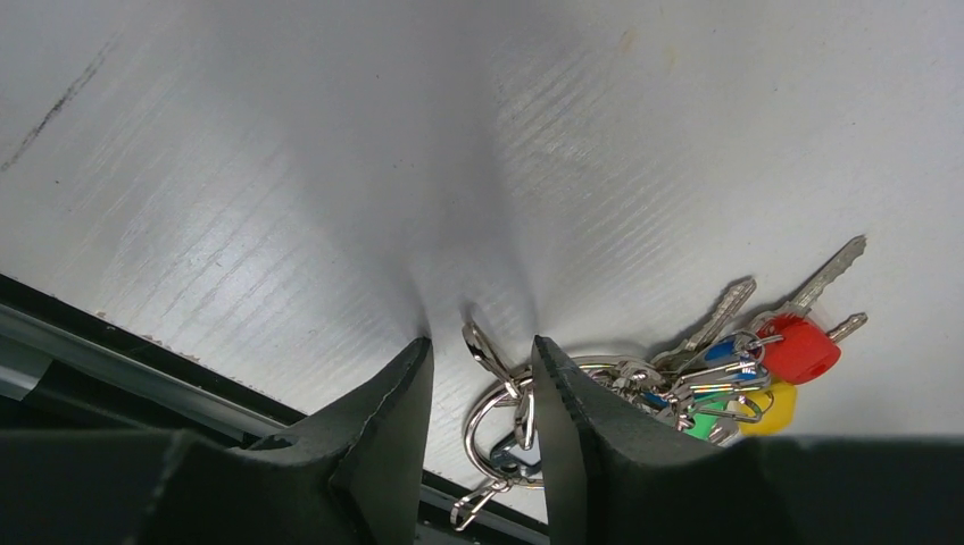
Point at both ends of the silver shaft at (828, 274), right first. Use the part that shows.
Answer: (865, 237) and (793, 308)
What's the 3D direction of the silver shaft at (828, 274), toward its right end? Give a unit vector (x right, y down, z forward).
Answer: [0.43, -0.76, -0.49]
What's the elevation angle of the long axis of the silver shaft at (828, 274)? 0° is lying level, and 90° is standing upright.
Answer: 3°
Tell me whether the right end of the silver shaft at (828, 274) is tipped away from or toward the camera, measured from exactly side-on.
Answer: toward
